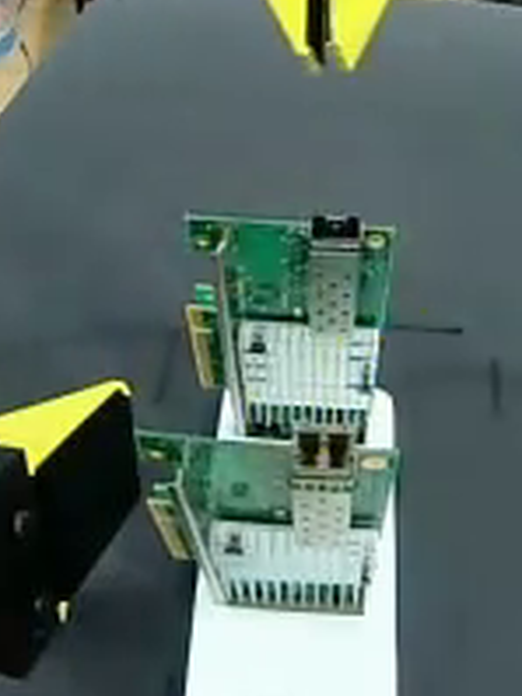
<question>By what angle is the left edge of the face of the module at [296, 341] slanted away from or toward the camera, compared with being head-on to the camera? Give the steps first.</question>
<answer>Normal (right, down, forward): (-0.10, 0.78, -0.62)
Result: 6° away</answer>
